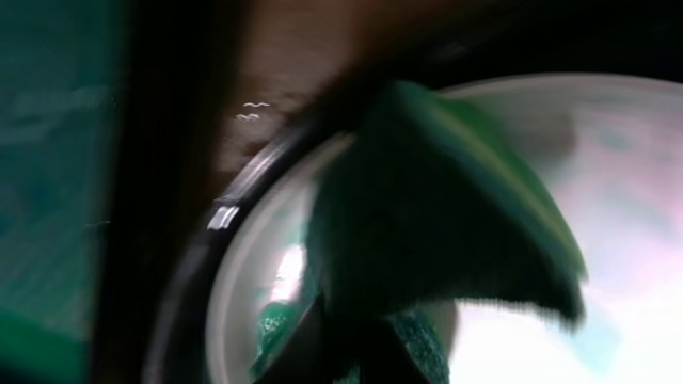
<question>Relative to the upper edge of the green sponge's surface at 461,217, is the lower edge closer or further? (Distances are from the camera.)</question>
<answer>Further.</answer>
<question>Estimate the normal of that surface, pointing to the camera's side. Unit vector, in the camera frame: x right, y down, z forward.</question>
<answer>[0.00, 0.12, -0.99]</answer>
